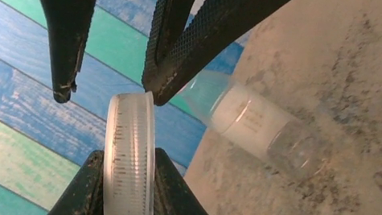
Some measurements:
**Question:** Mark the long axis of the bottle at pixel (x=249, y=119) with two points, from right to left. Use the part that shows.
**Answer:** (x=320, y=168) and (x=188, y=79)

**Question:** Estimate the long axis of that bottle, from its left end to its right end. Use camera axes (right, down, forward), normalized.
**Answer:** [0.78, 0.51, 0.36]

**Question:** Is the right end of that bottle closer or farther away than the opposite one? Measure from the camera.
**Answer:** Farther away.

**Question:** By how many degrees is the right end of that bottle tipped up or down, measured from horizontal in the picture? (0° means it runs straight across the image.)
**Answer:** 34° down.

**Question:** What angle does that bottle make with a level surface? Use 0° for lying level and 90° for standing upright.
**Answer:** 88°.

